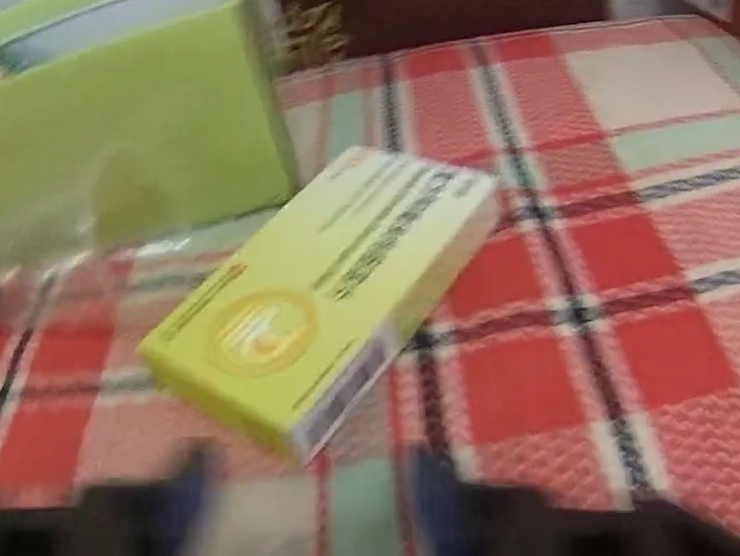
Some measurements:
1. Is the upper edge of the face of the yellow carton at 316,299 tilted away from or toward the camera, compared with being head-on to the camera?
away from the camera
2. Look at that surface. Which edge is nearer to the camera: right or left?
the right edge
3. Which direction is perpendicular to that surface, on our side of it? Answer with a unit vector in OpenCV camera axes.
x=-0.16, y=-0.72, z=-0.68
